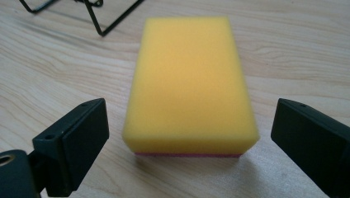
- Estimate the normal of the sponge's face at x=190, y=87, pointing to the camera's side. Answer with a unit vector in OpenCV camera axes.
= (-0.02, -0.55, -0.84)
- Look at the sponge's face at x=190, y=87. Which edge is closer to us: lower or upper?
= lower
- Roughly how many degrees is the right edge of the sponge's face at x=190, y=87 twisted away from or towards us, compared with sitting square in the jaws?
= towards by 2°
